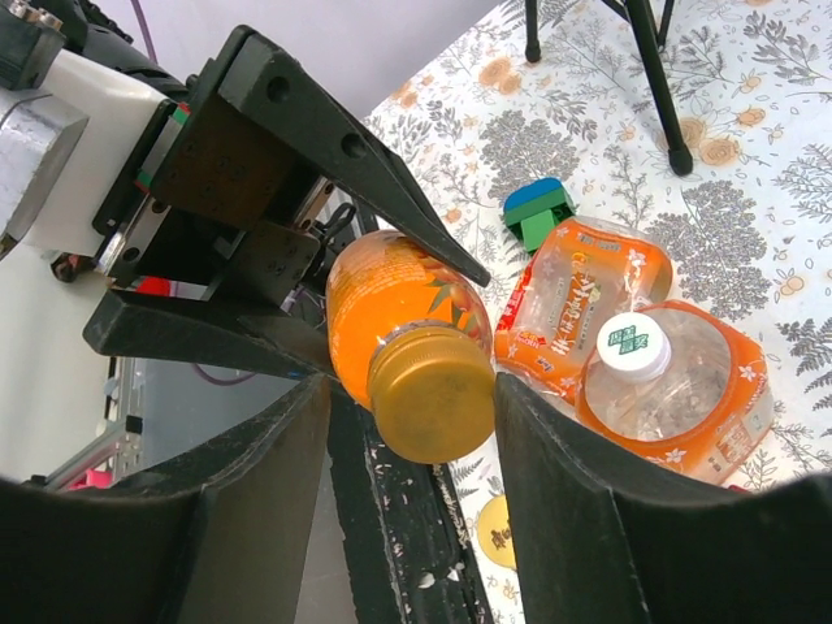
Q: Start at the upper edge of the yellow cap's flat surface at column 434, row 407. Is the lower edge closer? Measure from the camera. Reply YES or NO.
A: NO
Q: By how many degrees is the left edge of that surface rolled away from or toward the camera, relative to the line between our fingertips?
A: 8 degrees toward.
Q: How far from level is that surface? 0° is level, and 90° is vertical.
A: 62 degrees.
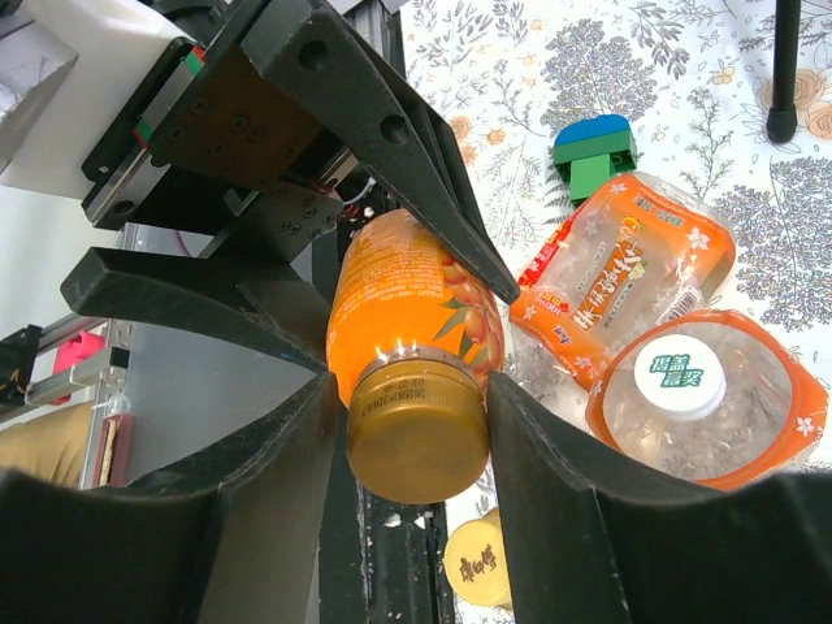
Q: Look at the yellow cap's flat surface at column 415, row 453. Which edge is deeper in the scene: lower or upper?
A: Lower.
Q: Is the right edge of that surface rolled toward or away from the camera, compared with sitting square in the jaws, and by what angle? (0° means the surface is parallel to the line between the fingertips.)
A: 1 degree toward.
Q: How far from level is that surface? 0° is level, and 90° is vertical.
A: 57 degrees.
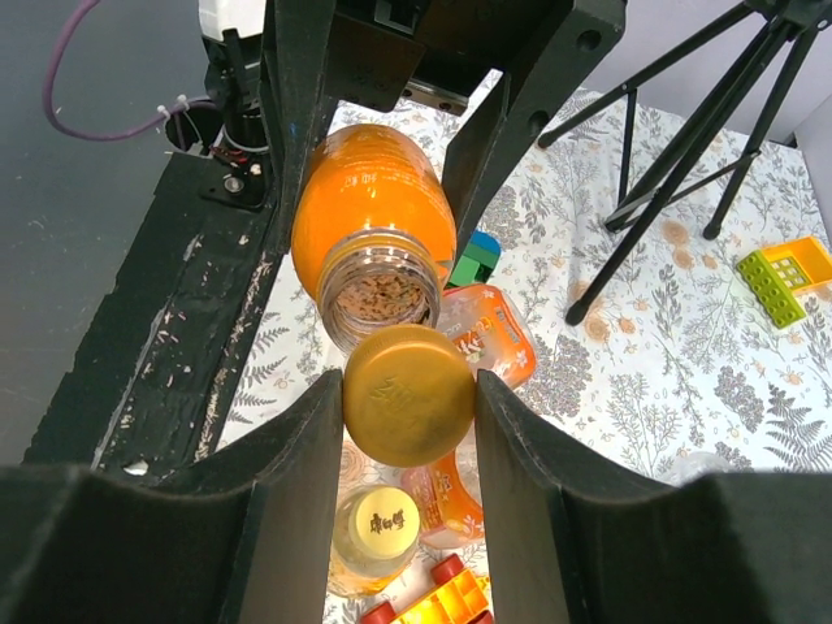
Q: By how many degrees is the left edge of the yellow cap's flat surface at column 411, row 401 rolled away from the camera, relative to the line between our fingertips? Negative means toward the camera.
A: -10
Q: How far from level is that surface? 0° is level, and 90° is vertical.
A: 40 degrees.
